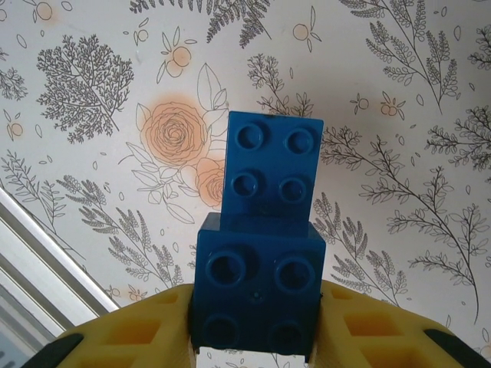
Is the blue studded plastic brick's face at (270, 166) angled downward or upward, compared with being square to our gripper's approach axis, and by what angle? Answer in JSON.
{"direction": "up", "degrees": 16}
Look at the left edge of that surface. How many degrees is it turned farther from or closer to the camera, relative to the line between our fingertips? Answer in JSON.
{"direction": "farther", "degrees": 2}
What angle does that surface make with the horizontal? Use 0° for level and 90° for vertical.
5°
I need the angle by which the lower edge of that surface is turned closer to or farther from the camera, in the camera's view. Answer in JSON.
{"direction": "farther", "degrees": 5}
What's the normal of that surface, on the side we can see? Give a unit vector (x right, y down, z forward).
[-0.04, 0.15, -0.99]
